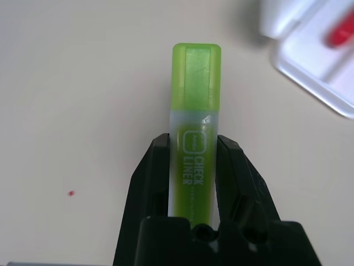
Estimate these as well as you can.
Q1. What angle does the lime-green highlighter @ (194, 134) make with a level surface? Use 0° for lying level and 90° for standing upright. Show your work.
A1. Ends: lower (188, 226); upper (199, 43)
Axis, upper to lower (right, down, forward): x=-0.05, y=1.00, z=0.05
Up: x=-0.16, y=-0.17, z=-0.97
Result: 12°.

